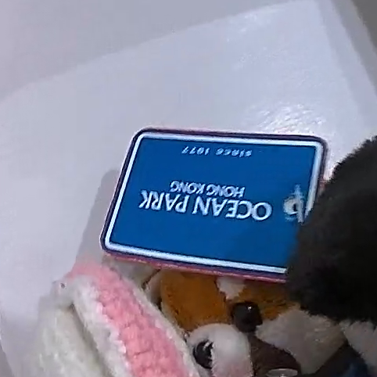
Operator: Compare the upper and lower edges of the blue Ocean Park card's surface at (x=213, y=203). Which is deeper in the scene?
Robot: Upper.
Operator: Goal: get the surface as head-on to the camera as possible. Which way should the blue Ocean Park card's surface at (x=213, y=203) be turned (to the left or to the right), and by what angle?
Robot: Turn it 22° right.
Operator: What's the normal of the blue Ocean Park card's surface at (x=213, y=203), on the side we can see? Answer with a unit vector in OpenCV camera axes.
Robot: (-0.38, -0.44, -0.82)
